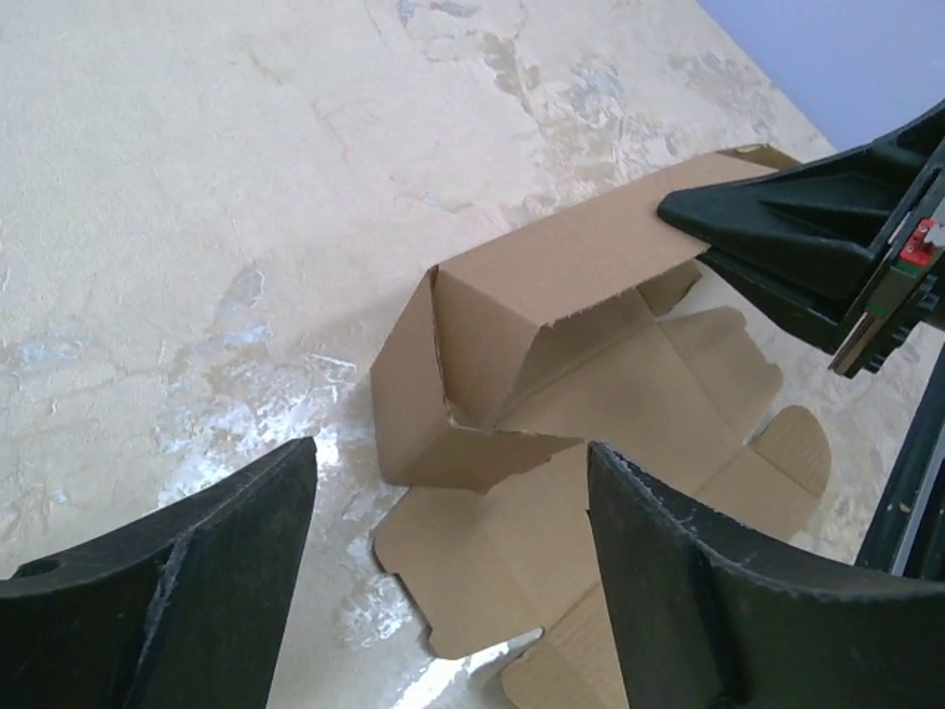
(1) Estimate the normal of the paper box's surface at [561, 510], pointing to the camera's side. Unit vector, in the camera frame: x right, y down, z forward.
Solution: x=0.35, y=-0.42, z=-0.84
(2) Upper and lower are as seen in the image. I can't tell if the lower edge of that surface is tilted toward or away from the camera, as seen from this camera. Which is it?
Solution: toward
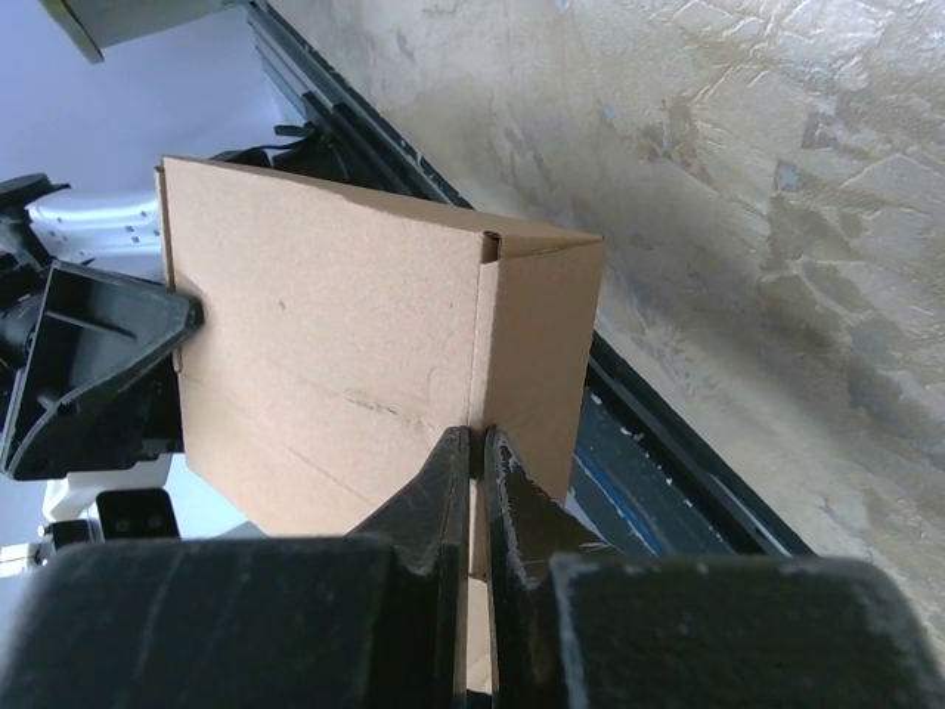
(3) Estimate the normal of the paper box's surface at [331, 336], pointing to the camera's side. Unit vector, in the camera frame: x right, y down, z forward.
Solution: x=-0.66, y=0.19, z=-0.72
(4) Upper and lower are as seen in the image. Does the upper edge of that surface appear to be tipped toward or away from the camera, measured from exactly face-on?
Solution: toward
